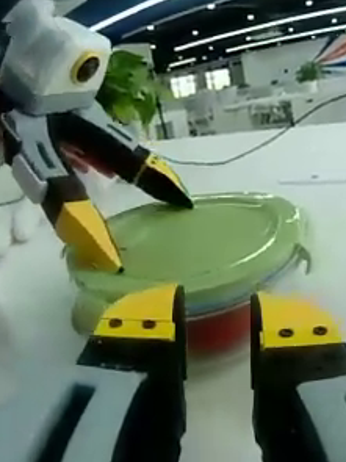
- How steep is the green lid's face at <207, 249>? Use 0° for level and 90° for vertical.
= 2°
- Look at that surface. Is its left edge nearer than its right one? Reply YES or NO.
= NO
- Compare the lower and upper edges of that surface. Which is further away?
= upper
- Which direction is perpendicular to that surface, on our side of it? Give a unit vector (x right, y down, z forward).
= [-0.24, -0.90, -0.36]
